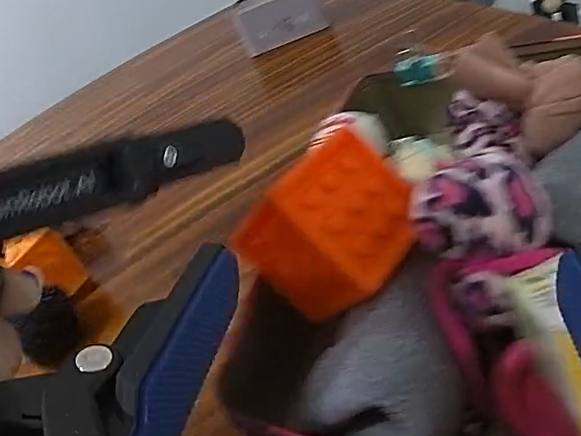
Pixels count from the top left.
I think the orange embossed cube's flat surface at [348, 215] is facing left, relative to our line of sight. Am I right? no
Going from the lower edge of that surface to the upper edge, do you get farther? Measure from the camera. yes
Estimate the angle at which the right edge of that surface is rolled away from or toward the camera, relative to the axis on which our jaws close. away by 27 degrees
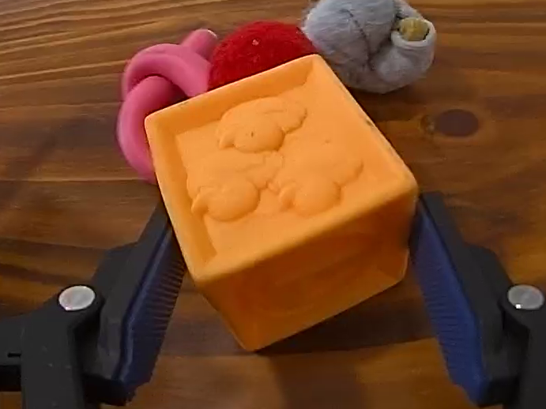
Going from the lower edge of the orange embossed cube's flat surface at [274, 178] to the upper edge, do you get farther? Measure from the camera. yes
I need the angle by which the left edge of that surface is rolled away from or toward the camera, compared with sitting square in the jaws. away by 9 degrees
